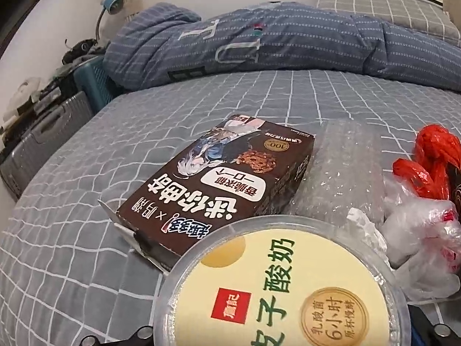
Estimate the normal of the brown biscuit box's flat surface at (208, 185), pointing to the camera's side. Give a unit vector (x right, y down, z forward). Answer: (-0.13, -0.78, -0.61)
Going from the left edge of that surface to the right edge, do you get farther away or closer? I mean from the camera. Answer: Closer.
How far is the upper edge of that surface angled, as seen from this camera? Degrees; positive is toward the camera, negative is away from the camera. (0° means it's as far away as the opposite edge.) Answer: -49
